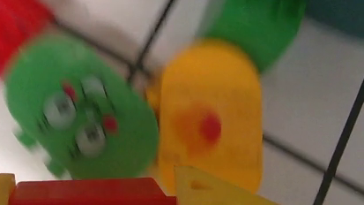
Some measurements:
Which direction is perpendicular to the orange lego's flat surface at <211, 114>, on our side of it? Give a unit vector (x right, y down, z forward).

(0.27, -0.08, -0.96)

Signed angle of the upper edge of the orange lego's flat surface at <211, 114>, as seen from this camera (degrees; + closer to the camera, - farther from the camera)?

-3

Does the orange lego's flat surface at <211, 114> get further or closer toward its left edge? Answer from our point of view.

Closer.

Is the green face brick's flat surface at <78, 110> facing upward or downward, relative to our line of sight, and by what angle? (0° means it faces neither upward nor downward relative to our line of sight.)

Up by 2 degrees.

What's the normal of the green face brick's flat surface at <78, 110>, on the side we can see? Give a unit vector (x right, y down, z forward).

(0.28, -0.06, -0.96)

